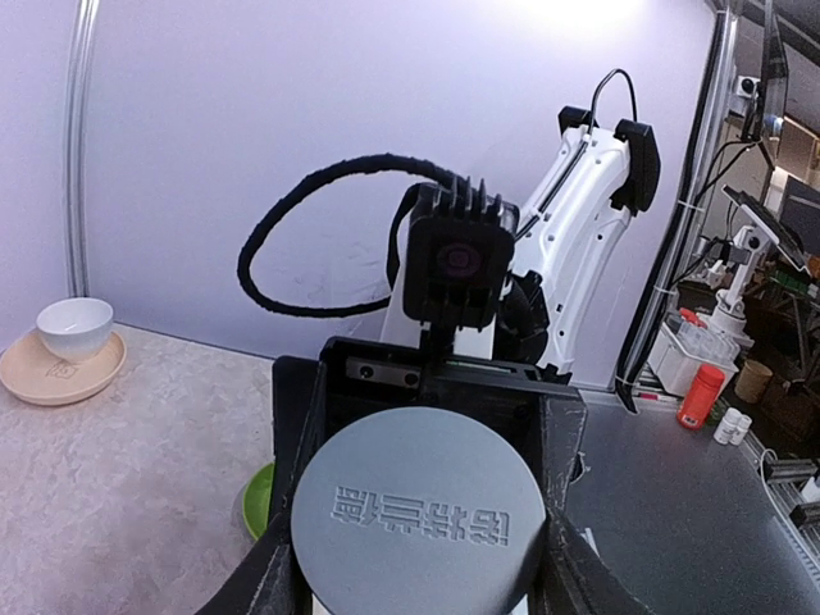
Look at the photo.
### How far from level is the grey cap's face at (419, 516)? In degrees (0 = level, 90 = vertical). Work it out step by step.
Normal (right, down, forward): x=0.06, y=-0.61, z=-0.79
Up: x=0.18, y=-0.90, z=-0.39
Result: 29 deg

